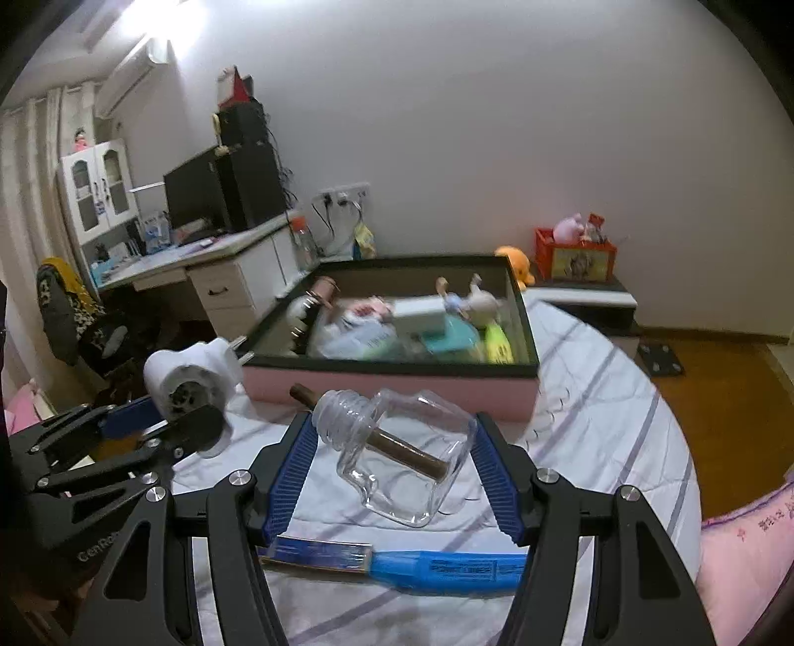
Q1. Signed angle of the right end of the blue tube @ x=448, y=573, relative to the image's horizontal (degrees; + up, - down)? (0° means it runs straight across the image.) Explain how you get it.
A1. Ends: right x=526, y=570; left x=370, y=566
Result: -2

